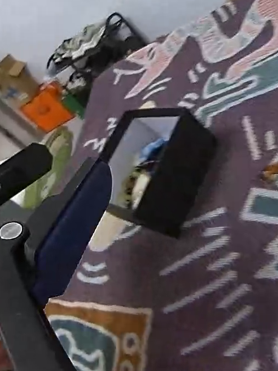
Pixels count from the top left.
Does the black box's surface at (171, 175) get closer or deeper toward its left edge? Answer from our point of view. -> Closer
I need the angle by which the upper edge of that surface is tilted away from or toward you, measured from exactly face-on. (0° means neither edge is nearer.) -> Toward by 8 degrees
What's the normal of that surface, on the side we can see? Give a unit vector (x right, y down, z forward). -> [0.60, 0.13, -0.79]
